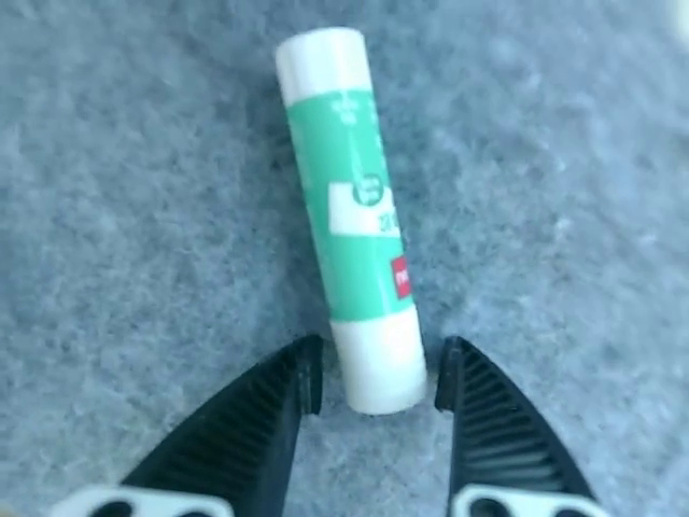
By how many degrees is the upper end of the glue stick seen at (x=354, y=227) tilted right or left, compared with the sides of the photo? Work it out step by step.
Ends: upper (x=312, y=30); lower (x=393, y=412)
Result: left by 12°
